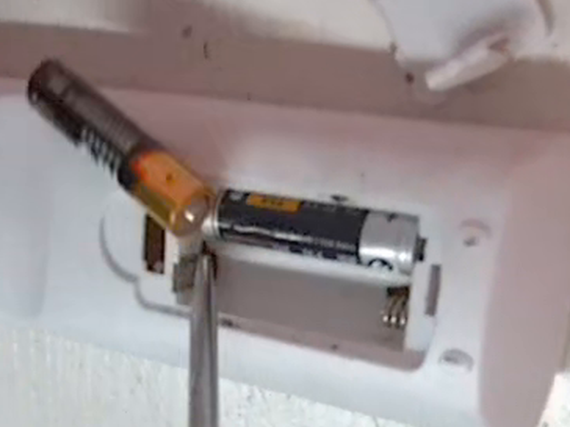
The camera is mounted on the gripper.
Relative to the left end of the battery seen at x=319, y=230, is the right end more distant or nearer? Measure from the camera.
Nearer.
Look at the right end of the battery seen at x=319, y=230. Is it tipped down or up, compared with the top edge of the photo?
Down.
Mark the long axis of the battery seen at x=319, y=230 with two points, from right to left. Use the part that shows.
x=423, y=249 and x=215, y=212
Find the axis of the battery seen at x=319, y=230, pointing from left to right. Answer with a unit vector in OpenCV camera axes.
(0.89, 0.15, -0.44)
